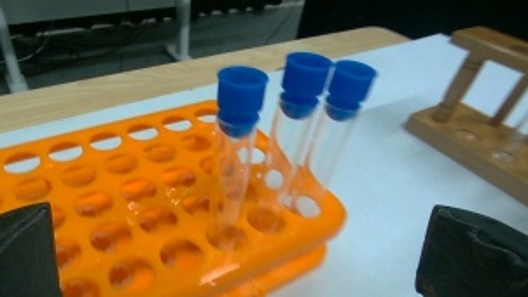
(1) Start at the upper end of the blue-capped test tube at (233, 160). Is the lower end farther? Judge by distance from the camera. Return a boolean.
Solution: true
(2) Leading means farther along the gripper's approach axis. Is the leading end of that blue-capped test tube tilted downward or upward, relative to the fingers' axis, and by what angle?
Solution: downward by 61 deg
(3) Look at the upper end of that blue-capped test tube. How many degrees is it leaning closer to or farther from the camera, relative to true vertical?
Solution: closer to the camera by 2 deg
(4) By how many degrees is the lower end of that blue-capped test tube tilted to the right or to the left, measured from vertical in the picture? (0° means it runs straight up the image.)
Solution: to the left by 6 deg
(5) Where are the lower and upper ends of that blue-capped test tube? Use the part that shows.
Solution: (223, 249) and (243, 66)
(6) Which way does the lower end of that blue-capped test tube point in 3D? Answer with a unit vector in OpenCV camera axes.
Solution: x=-0.13, y=0.79, z=0.60
